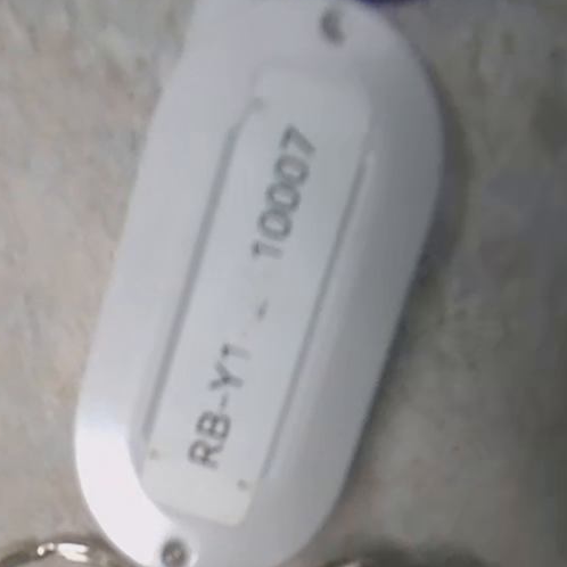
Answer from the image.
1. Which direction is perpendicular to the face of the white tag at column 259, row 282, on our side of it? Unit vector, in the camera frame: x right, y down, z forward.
x=0.15, y=-0.26, z=-0.95
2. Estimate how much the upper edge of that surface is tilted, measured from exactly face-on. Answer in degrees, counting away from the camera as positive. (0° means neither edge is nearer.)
15
